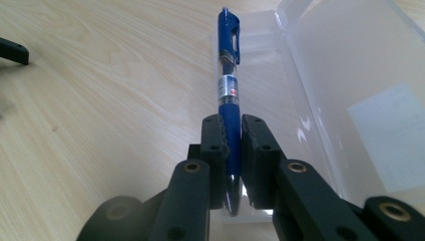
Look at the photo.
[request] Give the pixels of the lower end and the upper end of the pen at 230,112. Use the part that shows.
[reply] 236,215 and 224,7
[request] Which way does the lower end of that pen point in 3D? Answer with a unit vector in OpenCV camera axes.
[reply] x=0.01, y=0.89, z=-0.46
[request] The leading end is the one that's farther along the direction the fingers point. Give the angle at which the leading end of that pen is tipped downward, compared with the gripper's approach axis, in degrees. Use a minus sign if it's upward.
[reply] -44
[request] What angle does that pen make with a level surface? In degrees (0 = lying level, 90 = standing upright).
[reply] 7 degrees
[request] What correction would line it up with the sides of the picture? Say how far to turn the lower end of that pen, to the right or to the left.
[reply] turn it to the left by 3 degrees
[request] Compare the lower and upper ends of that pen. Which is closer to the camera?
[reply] the lower end
